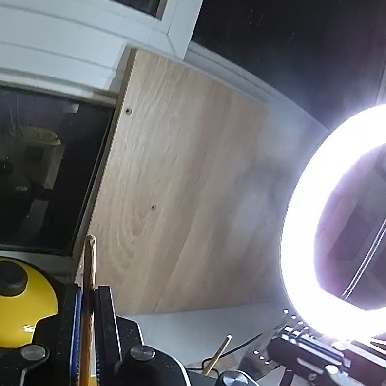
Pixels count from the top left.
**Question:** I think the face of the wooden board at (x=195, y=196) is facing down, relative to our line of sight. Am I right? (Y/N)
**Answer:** Y

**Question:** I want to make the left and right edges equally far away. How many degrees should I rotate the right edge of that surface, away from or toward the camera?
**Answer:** turn it toward the camera by 39 deg

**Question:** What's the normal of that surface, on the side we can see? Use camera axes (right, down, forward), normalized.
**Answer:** x=0.58, y=0.35, z=-0.74

